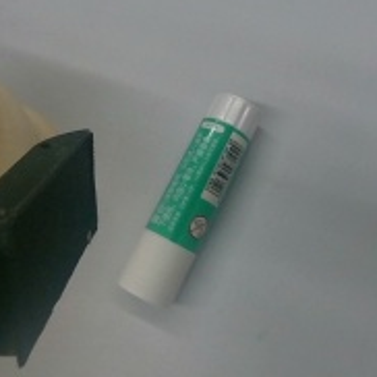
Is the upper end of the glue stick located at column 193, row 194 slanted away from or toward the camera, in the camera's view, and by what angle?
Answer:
Away by 8 degrees.
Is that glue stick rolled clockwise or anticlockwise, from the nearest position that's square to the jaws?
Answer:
Clockwise.
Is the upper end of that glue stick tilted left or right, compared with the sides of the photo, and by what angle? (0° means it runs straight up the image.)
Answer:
Right by 26 degrees.
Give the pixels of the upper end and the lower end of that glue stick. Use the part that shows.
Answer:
column 240, row 97 and column 142, row 298
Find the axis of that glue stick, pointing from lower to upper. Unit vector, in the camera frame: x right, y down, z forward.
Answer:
[0.44, -0.89, 0.13]
